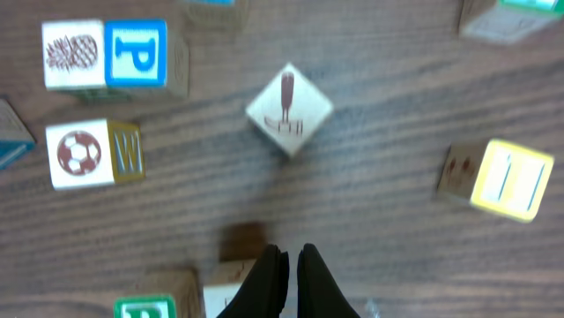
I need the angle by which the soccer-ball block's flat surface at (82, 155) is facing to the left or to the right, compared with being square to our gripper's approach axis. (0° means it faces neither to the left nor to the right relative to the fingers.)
Left by 2 degrees
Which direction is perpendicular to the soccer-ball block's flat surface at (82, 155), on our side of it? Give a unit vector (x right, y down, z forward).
[-0.03, 0.03, -1.00]
